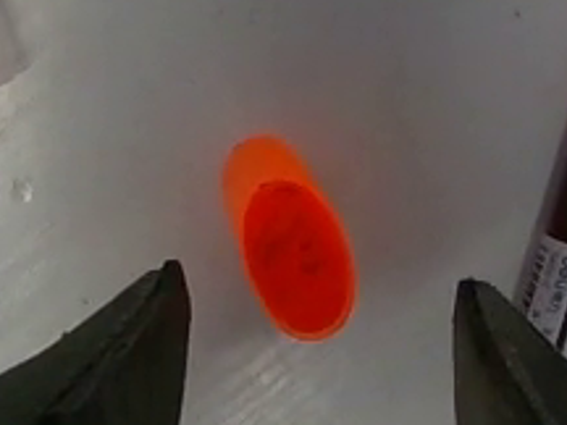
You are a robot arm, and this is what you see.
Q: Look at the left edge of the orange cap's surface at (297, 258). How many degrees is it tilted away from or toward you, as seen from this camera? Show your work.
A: Normal (right, down, forward): (0.08, 0.19, -0.98)
Result: 5° toward me
